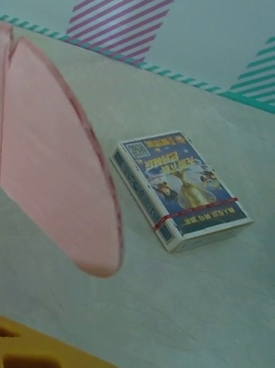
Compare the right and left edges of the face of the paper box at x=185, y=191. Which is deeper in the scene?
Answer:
The right edge
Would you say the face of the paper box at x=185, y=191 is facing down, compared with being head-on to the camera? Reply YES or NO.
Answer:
NO
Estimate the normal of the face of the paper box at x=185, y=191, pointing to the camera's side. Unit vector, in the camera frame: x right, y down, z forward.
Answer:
[0.38, -0.58, -0.72]
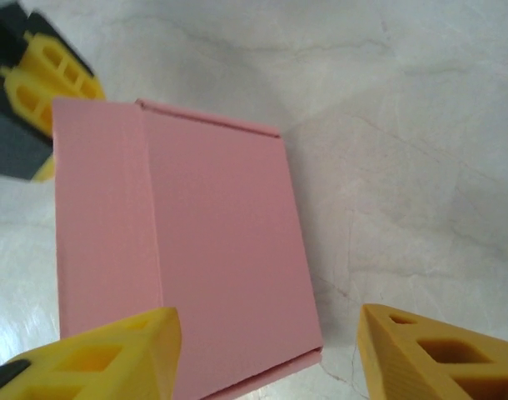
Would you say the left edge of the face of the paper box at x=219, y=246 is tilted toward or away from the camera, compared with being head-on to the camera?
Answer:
Toward the camera
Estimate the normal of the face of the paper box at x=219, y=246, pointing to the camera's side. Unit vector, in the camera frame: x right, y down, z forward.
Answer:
[0.61, -0.27, -0.75]
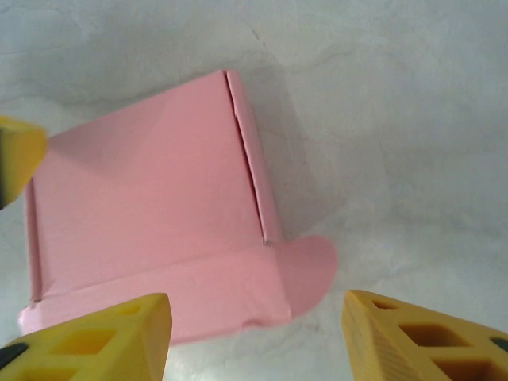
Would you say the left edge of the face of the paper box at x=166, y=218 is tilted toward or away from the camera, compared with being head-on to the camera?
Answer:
Away from the camera
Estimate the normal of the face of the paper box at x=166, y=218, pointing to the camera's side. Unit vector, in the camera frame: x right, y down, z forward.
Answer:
[-0.24, -0.15, -0.96]
